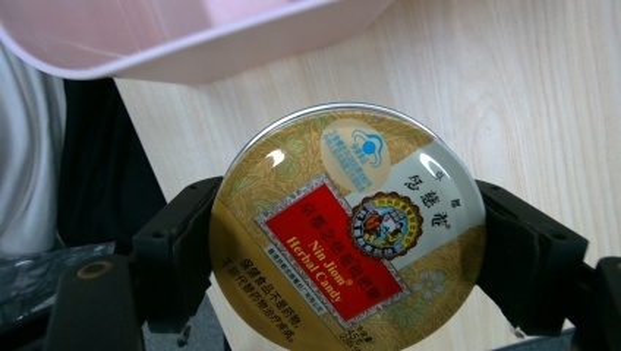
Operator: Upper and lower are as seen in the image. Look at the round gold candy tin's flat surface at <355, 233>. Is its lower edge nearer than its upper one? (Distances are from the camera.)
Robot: No
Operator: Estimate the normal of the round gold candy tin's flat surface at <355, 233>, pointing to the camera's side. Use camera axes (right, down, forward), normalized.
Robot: [-0.04, 0.22, -0.97]
